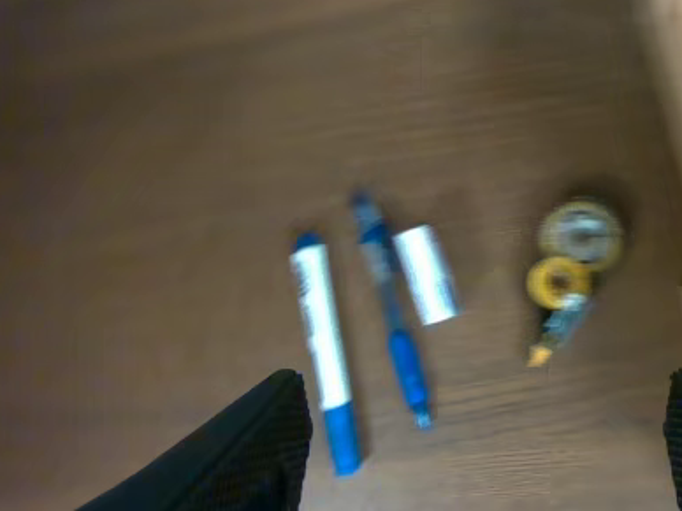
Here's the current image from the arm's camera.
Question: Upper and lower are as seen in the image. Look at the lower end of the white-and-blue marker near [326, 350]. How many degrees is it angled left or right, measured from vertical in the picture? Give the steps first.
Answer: Ends: lower [351, 474]; upper [303, 234]
Result: 11° right.

